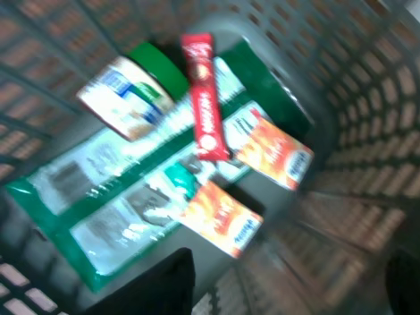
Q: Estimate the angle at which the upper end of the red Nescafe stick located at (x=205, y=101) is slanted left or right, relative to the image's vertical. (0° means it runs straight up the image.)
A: left by 8°
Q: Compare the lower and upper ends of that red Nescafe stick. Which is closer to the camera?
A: the lower end
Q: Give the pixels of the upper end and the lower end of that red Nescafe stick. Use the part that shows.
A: (x=195, y=34) and (x=214, y=162)
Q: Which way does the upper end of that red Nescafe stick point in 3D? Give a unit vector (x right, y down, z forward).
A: [-0.14, -0.96, 0.23]
